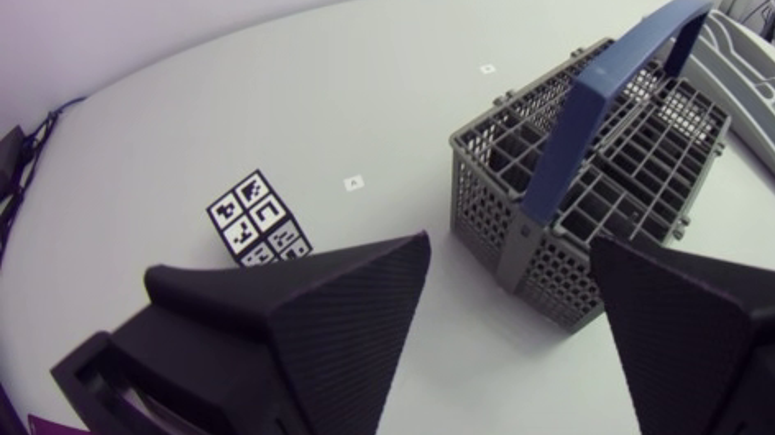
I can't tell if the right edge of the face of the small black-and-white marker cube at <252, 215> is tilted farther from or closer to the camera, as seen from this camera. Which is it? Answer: closer to the camera
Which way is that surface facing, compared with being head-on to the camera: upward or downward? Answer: upward
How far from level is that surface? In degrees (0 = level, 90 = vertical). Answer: 0 deg
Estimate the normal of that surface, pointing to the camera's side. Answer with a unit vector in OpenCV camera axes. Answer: (-0.10, -0.50, -0.86)
